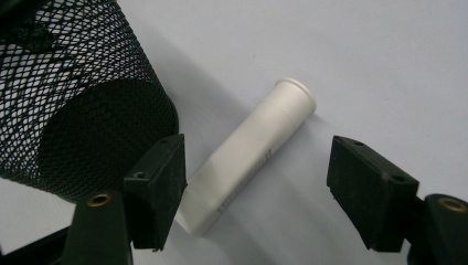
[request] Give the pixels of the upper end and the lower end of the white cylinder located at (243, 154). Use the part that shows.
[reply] (305, 87) and (179, 223)
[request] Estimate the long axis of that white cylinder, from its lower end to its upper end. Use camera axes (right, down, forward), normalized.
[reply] x=0.68, y=-0.70, z=0.24
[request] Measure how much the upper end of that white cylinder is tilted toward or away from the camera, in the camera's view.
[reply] 13 deg away
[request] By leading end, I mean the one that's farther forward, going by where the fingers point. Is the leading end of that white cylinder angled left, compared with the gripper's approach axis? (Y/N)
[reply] N
